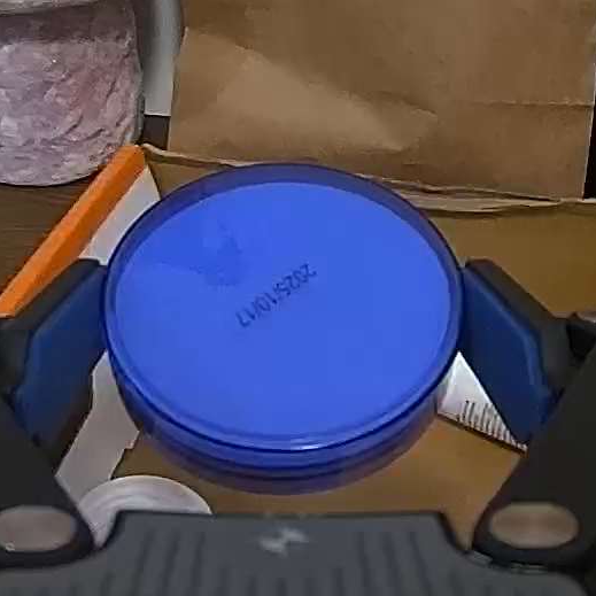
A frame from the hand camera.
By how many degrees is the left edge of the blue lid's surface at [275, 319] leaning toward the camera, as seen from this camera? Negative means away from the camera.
-2
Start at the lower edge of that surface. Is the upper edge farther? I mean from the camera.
yep
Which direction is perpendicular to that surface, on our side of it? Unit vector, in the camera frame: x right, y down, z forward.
(-0.02, -0.60, -0.80)
